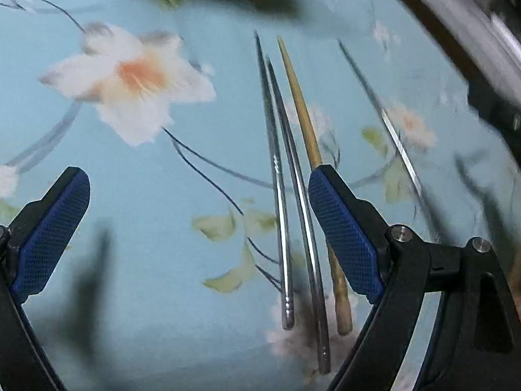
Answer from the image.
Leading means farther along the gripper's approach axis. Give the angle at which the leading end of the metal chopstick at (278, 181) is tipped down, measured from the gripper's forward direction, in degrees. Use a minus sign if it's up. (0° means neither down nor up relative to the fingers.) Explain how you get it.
Ends: upper (255, 31); lower (288, 329)
Axis, lower to upper (right, down, forward): [-0.08, -0.93, 0.37]
Fingers: [-0.19, -0.58, 0.79]
Result: -33
